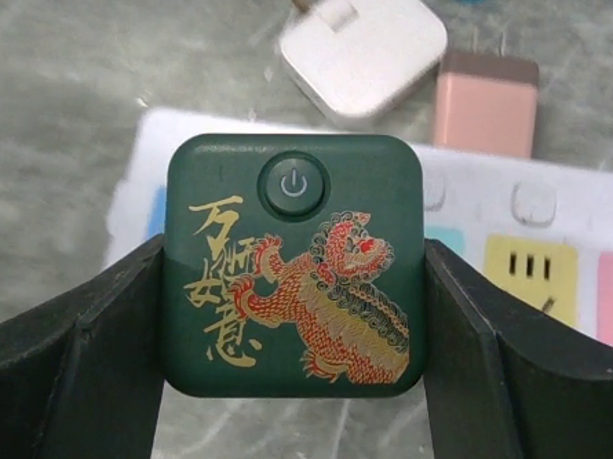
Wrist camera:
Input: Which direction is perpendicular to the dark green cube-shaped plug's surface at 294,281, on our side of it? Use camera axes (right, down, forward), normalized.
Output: [-0.06, -0.10, -0.99]
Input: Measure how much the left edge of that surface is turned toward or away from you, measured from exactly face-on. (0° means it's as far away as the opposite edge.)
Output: 5° away
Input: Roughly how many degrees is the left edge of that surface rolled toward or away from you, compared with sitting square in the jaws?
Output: 1° away
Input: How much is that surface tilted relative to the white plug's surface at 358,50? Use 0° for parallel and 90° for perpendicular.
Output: 6°
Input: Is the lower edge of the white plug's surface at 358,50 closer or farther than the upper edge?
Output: closer
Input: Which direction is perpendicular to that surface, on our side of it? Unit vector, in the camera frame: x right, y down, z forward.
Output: [-0.05, -0.21, -0.98]
